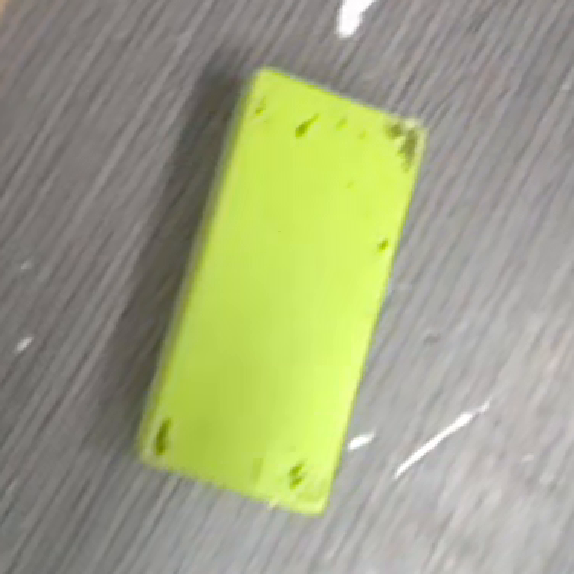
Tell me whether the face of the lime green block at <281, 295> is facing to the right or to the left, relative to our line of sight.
To the right.
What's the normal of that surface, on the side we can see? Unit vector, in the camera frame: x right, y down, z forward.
[0.22, 0.02, -0.98]
